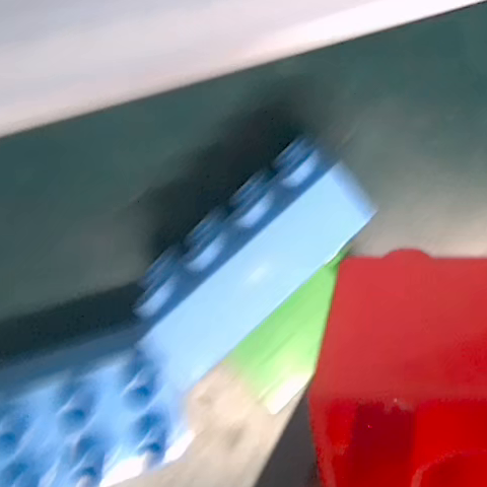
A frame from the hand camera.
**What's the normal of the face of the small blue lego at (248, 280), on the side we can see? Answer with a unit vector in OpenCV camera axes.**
(0.10, 0.42, -0.90)

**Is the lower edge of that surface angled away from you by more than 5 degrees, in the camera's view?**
yes

